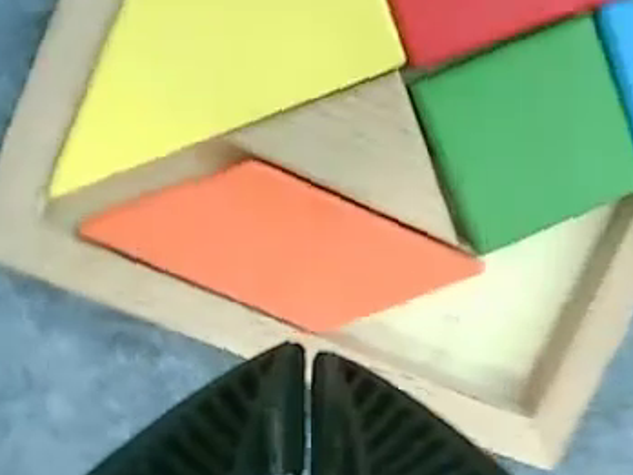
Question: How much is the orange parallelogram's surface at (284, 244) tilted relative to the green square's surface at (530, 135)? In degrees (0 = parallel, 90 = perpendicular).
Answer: 2°

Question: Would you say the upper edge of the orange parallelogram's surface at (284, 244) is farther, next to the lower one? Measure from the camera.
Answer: No

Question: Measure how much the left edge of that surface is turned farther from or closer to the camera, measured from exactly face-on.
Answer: 1° closer to the camera

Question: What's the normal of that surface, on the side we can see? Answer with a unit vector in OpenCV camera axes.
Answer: x=0.05, y=0.23, z=-0.97

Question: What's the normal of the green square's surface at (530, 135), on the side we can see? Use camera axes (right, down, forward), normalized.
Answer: x=0.07, y=0.21, z=-0.98

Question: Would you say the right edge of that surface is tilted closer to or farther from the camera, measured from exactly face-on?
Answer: Farther from the camera

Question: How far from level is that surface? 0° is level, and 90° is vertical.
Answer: 1°

